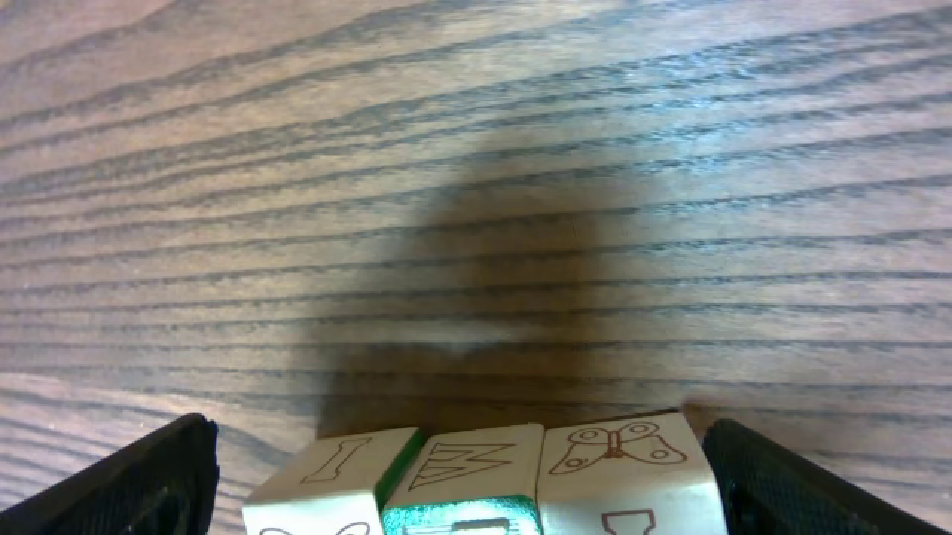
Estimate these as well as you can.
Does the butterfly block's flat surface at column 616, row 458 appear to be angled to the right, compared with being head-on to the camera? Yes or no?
no

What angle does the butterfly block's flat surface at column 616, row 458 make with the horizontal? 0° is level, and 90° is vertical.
85 deg

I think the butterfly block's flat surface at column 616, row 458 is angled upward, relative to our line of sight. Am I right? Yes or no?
yes

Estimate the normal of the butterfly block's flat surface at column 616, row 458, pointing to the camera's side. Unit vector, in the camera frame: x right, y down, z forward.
x=-0.18, y=-0.98, z=0.02

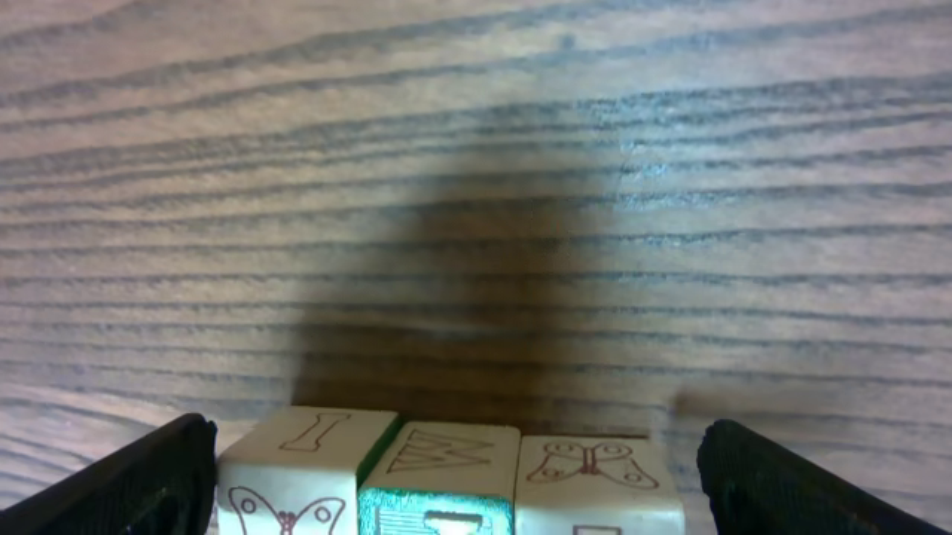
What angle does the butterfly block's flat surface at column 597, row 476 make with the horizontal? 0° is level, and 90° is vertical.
88 deg

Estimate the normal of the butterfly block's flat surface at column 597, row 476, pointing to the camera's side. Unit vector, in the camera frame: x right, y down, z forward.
x=-0.02, y=-1.00, z=-0.05

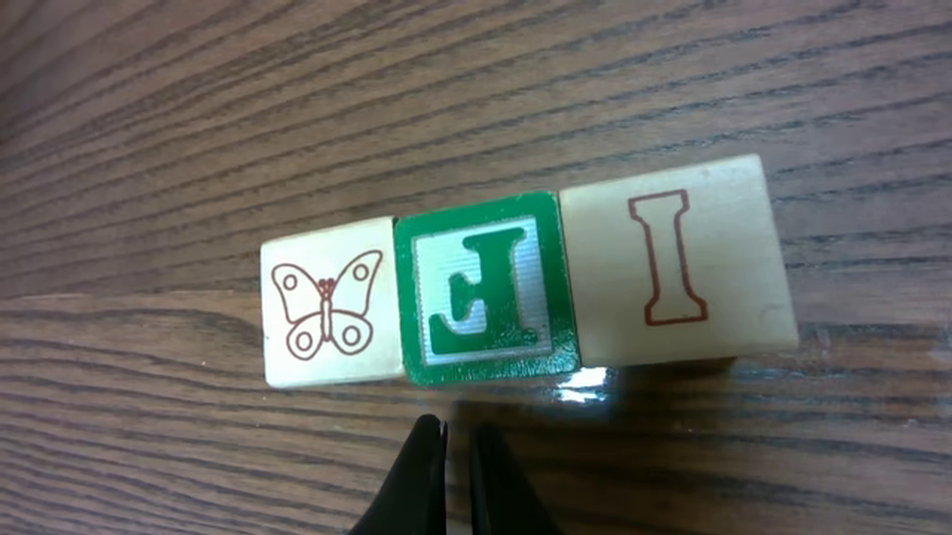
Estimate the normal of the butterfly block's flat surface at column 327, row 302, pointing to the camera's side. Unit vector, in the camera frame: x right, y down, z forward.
x=-0.31, y=-0.11, z=-0.94

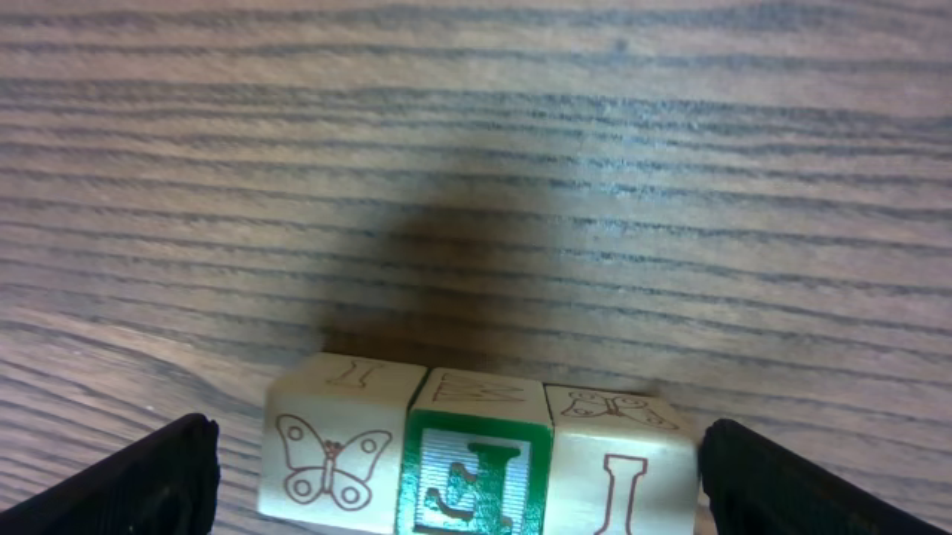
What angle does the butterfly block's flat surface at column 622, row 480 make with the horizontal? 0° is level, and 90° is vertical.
2 deg

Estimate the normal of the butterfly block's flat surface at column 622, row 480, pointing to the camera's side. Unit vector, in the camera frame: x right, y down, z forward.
x=-0.05, y=0.04, z=-1.00

